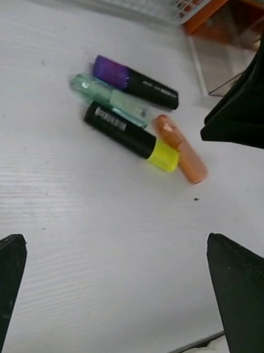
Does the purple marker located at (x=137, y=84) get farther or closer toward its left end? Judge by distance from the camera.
Closer
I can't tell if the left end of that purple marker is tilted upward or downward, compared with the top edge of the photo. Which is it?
Up
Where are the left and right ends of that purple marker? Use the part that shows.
(x=94, y=64) and (x=178, y=103)
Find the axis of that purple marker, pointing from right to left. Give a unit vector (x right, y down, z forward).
x=-0.81, y=-0.22, z=-0.55
